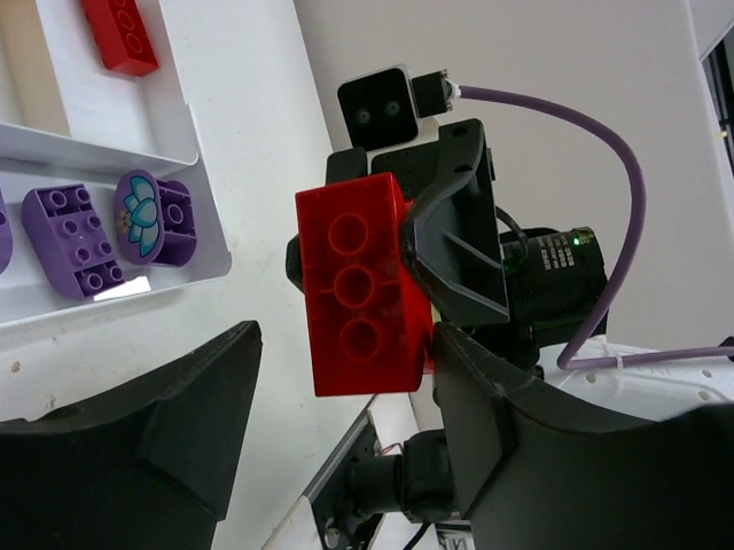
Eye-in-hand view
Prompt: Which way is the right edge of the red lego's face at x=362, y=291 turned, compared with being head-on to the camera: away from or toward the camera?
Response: toward the camera

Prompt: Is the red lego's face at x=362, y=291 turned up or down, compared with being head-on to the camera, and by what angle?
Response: 2° down

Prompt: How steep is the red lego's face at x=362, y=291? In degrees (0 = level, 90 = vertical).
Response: 86°

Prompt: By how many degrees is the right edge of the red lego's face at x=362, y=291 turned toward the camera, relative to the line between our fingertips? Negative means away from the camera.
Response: 14

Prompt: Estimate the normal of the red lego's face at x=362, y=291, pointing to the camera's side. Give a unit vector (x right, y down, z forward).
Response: (-0.25, -0.01, -0.97)

